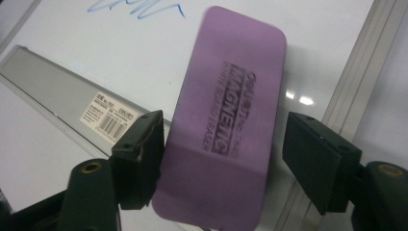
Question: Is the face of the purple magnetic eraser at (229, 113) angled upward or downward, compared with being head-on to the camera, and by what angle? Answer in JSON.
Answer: {"direction": "up", "degrees": 18}

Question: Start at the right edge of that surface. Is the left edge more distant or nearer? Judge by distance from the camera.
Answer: nearer

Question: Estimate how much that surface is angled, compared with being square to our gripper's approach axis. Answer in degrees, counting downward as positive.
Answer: -35

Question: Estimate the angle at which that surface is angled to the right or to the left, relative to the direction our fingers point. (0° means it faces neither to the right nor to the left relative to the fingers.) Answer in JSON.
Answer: {"direction": "right", "degrees": 5}

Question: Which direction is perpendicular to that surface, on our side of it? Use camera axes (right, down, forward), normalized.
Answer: x=0.08, y=-0.29, z=-0.95

